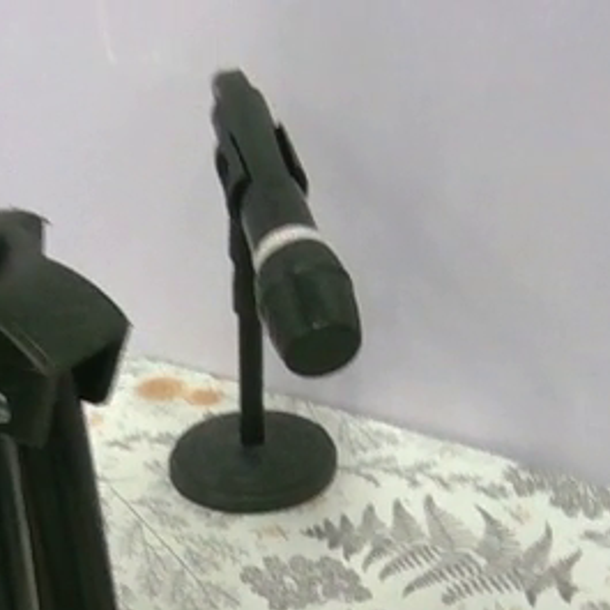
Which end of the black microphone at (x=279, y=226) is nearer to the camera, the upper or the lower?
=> the lower end
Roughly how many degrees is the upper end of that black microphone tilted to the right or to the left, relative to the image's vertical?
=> to the left by 19°
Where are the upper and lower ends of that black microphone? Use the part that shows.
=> (x=226, y=70) and (x=329, y=373)
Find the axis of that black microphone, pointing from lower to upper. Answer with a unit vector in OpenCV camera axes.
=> (-0.24, -0.66, 0.71)
